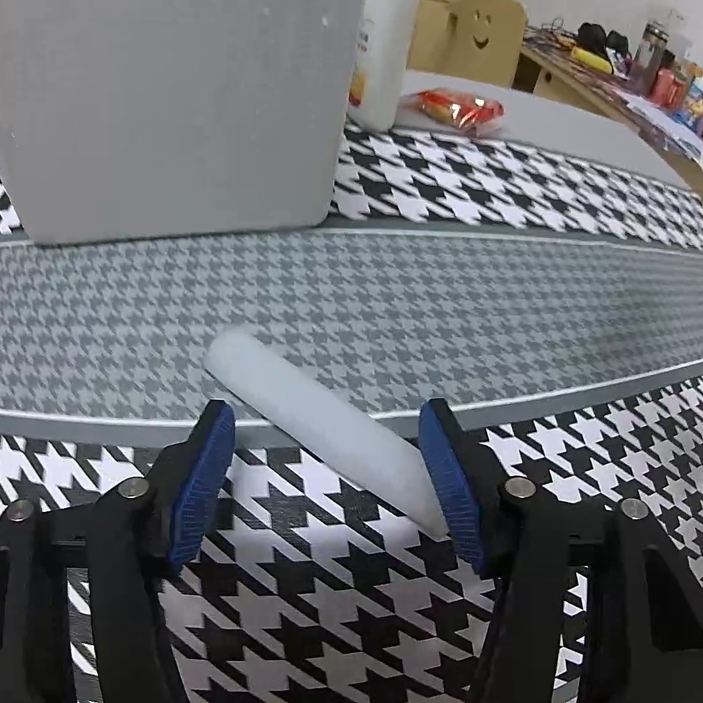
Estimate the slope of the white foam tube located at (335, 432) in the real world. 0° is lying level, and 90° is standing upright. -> 1 deg
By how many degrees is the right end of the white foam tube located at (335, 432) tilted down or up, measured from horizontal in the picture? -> 37 deg down
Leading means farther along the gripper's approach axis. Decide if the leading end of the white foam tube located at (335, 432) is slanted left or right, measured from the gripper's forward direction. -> Left
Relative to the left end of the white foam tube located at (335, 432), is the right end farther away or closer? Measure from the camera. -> Closer
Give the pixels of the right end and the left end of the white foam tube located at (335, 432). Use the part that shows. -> (458, 518) and (216, 337)
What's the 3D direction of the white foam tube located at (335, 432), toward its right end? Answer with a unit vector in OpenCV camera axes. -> x=0.80, y=0.56, z=-0.23
